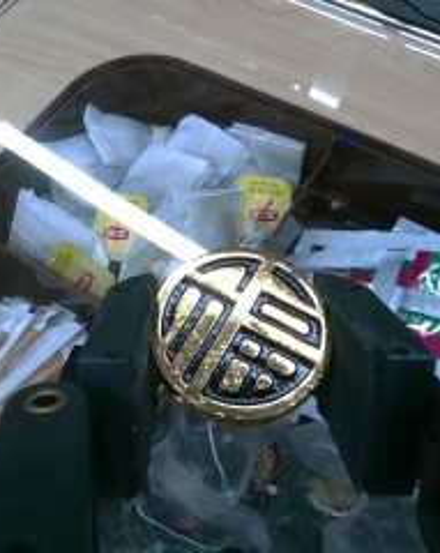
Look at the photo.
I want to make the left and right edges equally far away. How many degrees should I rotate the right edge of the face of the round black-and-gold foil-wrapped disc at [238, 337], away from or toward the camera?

Turn it toward the camera by 2°

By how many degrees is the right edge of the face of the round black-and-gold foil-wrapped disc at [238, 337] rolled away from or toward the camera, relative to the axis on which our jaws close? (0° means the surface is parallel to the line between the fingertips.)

Toward by 3°

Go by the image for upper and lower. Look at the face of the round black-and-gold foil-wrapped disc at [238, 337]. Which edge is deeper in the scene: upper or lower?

Upper

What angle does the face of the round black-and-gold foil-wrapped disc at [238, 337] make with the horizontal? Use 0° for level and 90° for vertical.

4°

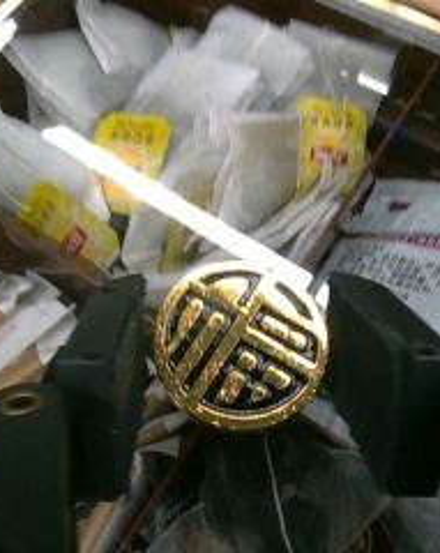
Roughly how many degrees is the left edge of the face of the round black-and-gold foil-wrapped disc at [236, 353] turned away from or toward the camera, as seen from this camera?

Toward by 2°

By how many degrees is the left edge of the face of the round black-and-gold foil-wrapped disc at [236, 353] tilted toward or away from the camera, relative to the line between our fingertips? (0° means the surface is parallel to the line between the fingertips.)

Away by 3°

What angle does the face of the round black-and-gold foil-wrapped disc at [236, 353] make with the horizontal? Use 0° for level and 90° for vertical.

3°

